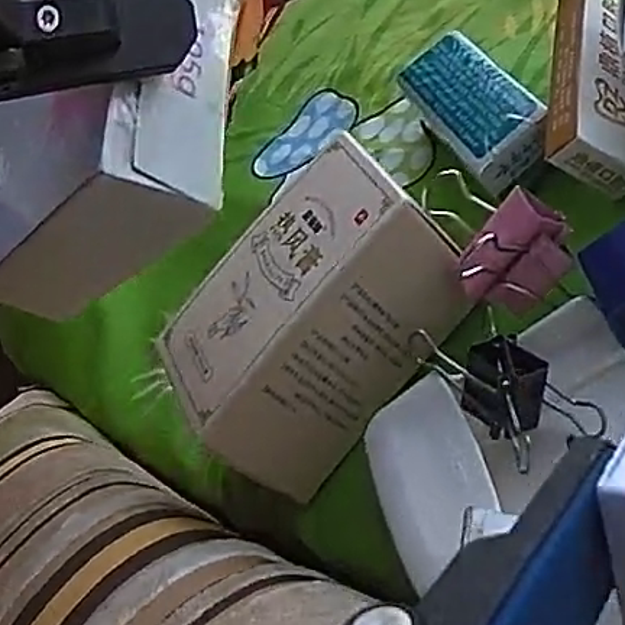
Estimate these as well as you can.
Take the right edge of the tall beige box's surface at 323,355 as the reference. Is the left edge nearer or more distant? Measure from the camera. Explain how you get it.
Normal (right, down, forward): x=0.34, y=0.48, z=-0.81
Result: Nearer

